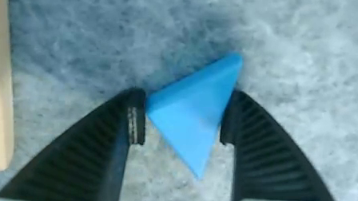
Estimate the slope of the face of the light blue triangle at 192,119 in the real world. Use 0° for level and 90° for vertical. 7°
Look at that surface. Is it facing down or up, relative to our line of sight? down
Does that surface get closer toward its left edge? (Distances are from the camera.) yes
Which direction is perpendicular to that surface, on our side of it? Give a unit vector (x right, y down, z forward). (0.11, 0.60, -0.80)
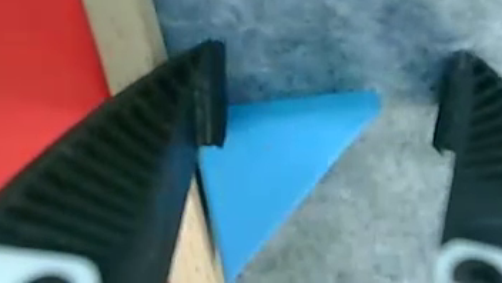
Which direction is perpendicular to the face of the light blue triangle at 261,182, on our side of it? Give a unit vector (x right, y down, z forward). (-0.06, 0.49, -0.87)
